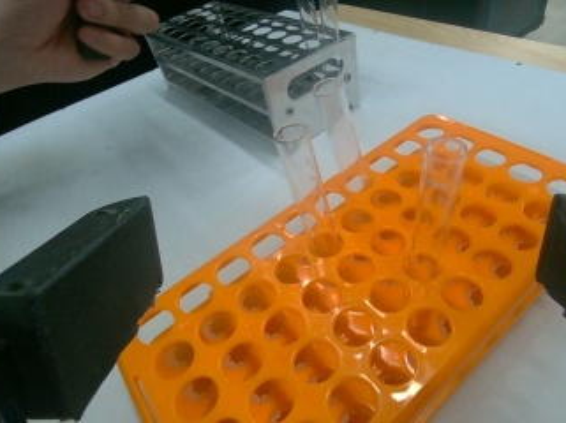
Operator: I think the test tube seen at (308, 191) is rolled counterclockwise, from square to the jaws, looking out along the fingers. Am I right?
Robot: Yes
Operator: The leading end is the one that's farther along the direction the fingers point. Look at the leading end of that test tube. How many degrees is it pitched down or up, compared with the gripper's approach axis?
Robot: 57 deg down
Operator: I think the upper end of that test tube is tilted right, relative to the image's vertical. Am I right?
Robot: No
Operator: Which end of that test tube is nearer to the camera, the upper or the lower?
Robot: The upper end
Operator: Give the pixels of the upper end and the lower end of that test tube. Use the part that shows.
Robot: (286, 125) and (330, 256)
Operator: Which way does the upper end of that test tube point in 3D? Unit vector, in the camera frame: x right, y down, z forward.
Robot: (-0.27, -0.62, -0.74)
